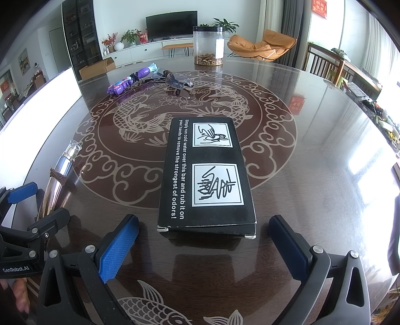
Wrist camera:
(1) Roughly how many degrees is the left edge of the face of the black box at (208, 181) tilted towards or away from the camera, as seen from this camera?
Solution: 2° towards
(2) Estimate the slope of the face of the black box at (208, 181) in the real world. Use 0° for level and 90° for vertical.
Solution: 1°
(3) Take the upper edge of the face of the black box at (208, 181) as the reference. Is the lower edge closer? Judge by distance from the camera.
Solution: yes
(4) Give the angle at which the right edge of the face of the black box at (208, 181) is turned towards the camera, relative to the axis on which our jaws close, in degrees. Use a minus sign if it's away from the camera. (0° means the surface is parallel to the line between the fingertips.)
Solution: 0
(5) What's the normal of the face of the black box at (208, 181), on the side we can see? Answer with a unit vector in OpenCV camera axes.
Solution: (-0.01, -0.62, -0.78)
